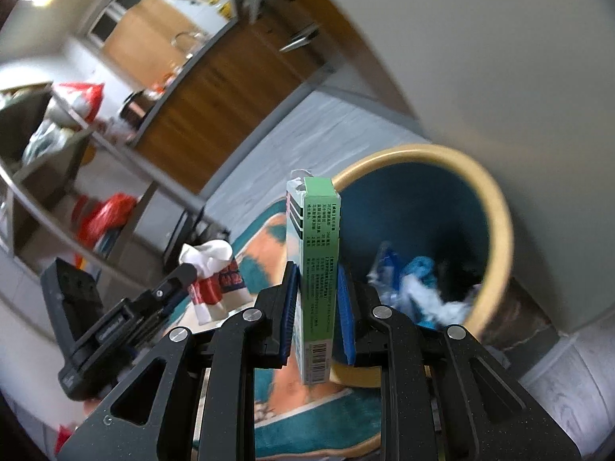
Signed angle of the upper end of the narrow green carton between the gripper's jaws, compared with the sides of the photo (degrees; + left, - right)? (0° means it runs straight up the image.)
0
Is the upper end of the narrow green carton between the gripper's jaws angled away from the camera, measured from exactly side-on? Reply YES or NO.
NO
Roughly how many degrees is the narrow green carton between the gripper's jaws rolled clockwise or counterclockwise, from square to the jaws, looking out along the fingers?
0 deg
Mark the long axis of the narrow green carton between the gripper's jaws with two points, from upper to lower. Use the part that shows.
314,171 and 314,384
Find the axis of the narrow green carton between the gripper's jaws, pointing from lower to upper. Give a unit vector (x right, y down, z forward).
(0.00, -0.96, -0.28)
